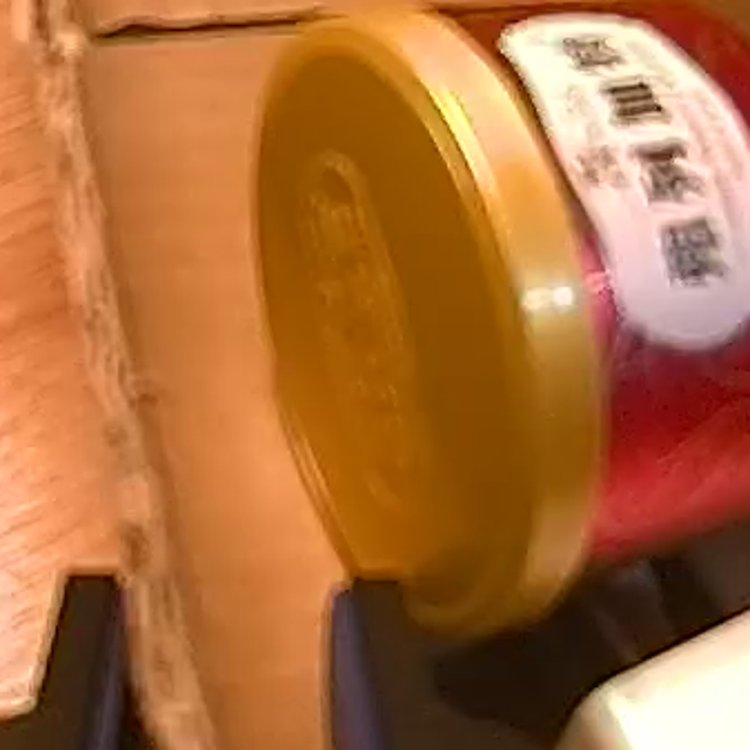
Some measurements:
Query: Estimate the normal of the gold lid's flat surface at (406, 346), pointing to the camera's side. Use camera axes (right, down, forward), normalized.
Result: (-0.87, 0.25, -0.43)
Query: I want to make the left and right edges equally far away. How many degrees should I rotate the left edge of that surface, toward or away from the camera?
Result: turn it toward the camera by 62 degrees
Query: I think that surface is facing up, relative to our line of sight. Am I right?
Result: no
